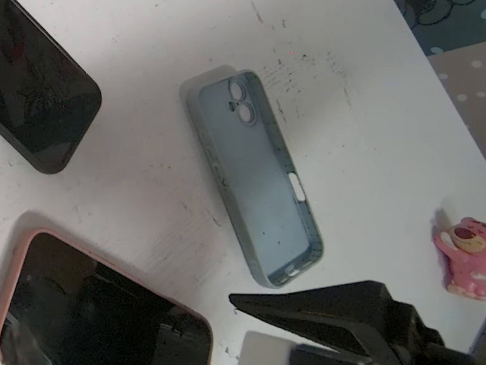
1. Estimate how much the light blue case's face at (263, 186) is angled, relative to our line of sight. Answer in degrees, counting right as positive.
54
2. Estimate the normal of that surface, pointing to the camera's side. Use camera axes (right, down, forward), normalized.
x=0.79, y=-0.11, z=-0.61
